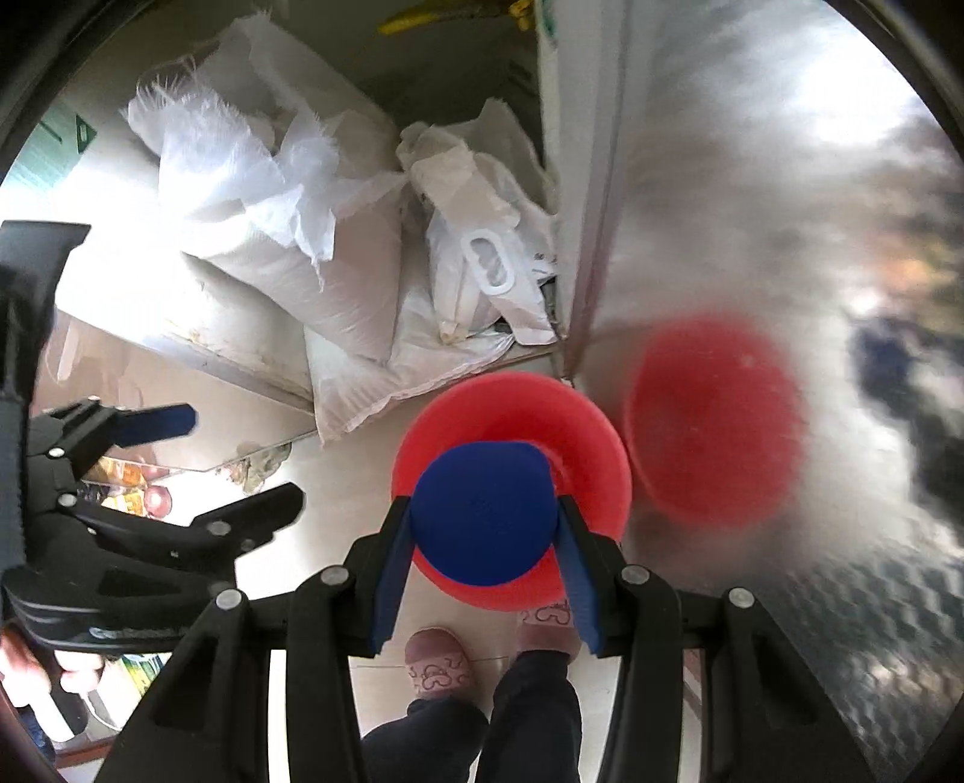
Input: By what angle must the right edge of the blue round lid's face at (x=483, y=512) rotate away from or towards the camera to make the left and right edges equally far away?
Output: Turn it away from the camera by 4 deg
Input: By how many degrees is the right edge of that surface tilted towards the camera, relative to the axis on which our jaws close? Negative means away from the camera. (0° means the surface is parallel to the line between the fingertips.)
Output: 4
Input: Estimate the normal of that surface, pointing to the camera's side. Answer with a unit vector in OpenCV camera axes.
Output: [-0.07, -0.31, -0.95]
